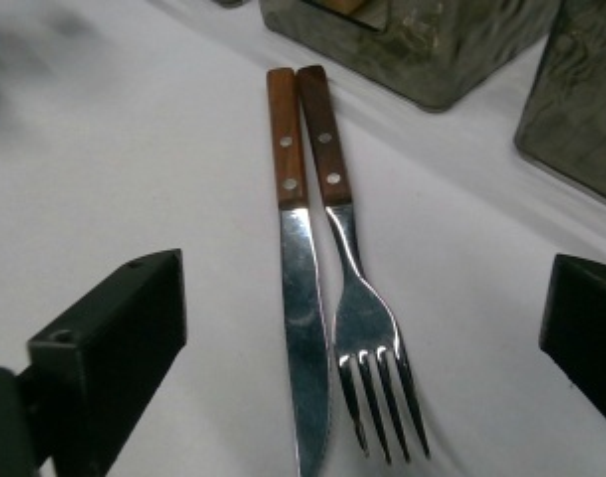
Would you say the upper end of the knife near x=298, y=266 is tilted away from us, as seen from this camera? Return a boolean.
True
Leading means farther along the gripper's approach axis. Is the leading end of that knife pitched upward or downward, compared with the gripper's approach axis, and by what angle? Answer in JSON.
{"direction": "up", "degrees": 39}
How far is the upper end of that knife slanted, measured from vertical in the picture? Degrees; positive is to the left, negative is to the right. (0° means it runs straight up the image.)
6
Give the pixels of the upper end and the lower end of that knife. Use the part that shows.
x=279, y=68 and x=319, y=475
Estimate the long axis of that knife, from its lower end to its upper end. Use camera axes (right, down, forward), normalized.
x=-0.09, y=-0.84, z=0.54
